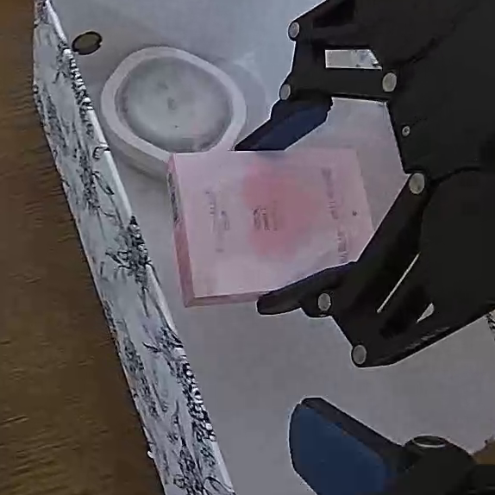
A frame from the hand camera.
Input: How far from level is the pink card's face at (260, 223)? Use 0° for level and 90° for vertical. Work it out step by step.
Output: Normal (right, down, forward): [0.29, -0.31, -0.90]
Up: [0.31, -0.41, -0.86]
Result: 6°
